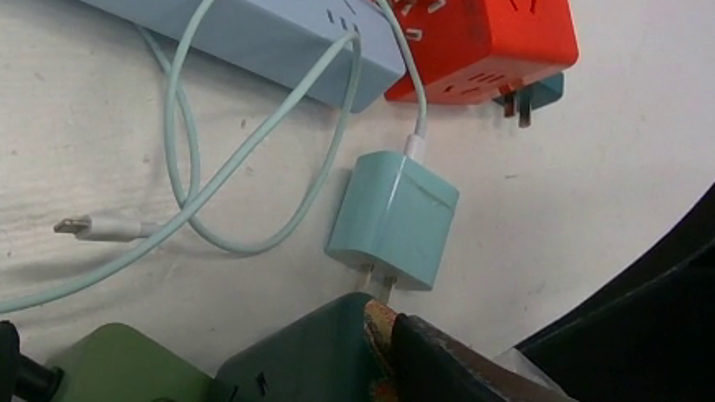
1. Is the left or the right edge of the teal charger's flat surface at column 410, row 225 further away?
the right edge
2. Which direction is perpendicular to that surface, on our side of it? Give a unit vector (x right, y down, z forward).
(0.62, -0.09, -0.78)
